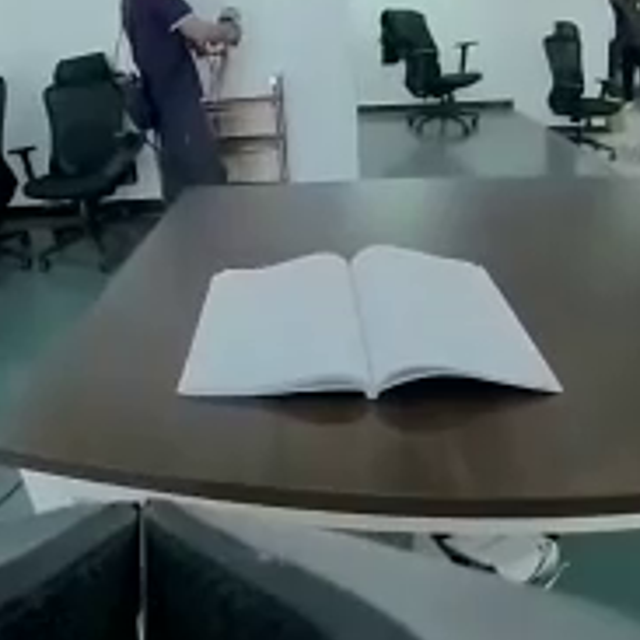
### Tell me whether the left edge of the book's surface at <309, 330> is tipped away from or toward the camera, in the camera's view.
Away from the camera.

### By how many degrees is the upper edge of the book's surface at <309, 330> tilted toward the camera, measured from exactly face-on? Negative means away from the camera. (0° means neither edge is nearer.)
-58

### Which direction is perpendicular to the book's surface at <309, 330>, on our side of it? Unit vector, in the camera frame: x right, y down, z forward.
(-0.10, -0.85, -0.51)

